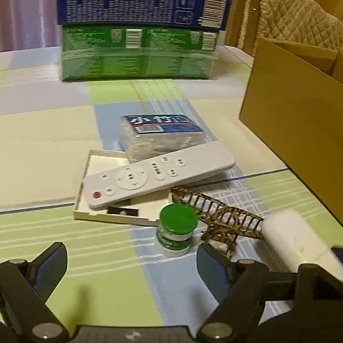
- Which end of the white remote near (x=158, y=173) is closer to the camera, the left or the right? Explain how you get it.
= Ends: left (x=84, y=195); right (x=232, y=151)
Axis, right to left (right, down, forward): x=-0.92, y=0.28, z=-0.27
Result: The left end.
